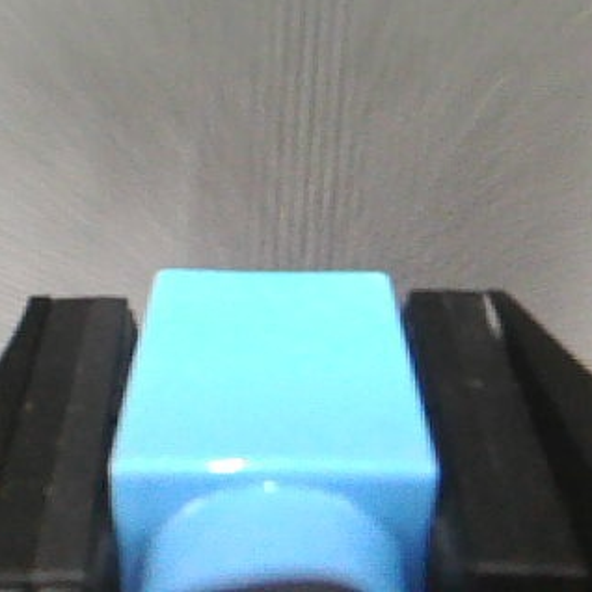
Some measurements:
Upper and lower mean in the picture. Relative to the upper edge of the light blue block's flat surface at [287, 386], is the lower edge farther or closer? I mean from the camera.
closer

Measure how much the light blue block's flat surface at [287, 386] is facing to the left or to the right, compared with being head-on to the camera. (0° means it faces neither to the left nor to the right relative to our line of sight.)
4 degrees right

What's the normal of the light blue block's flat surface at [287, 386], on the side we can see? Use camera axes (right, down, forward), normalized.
[0.05, -0.81, -0.59]

